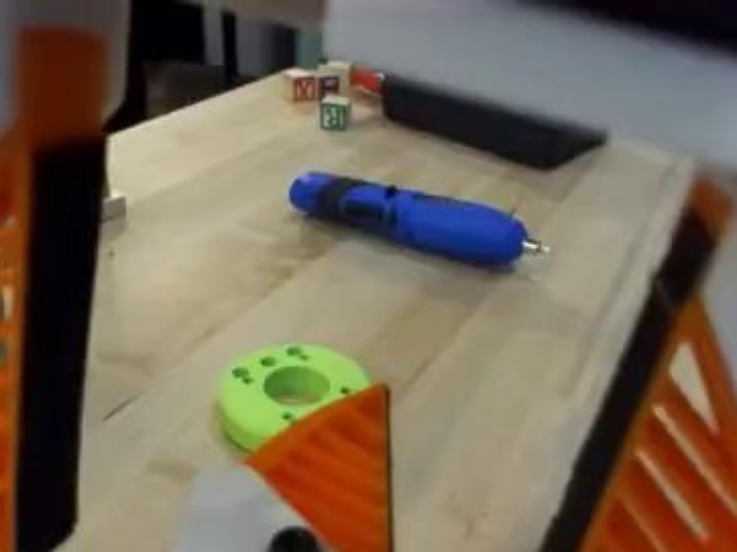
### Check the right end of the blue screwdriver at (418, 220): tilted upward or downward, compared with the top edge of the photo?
downward

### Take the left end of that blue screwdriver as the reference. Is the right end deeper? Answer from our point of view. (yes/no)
no

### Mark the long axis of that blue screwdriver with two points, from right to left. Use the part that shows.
(545, 254) and (290, 186)

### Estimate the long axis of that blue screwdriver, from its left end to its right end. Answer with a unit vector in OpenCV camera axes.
x=0.88, y=0.26, z=-0.40

